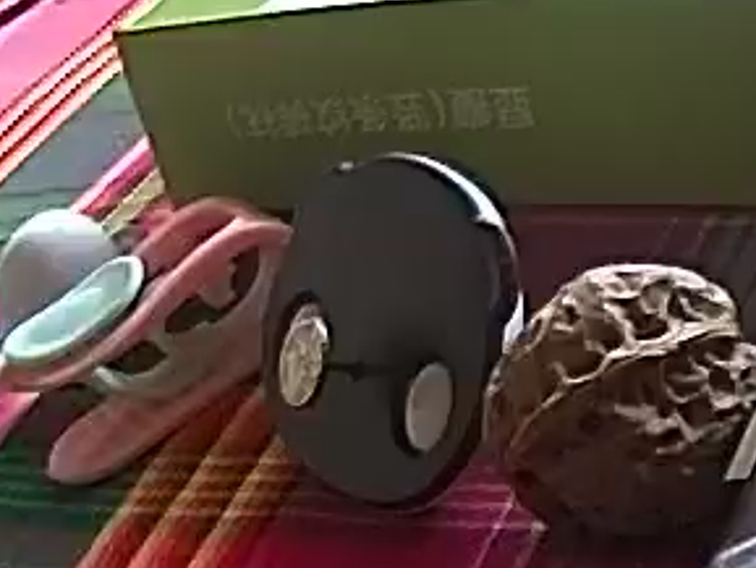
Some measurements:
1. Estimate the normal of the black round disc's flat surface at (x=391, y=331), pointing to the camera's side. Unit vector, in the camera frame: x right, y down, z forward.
(-0.76, -0.12, -0.64)
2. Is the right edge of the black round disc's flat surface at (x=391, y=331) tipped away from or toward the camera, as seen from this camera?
toward
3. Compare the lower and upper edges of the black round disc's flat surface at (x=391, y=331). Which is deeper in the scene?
upper
